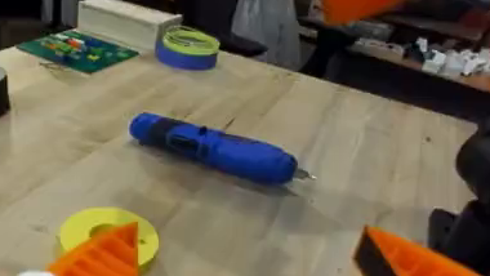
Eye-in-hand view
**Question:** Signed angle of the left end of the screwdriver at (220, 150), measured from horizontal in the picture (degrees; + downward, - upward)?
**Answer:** -17

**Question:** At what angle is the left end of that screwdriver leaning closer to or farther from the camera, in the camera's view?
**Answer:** 10° farther.

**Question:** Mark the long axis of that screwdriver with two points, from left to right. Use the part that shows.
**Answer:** (131, 122) and (314, 179)

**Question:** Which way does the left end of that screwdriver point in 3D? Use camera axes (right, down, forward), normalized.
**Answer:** (-0.94, -0.30, 0.13)

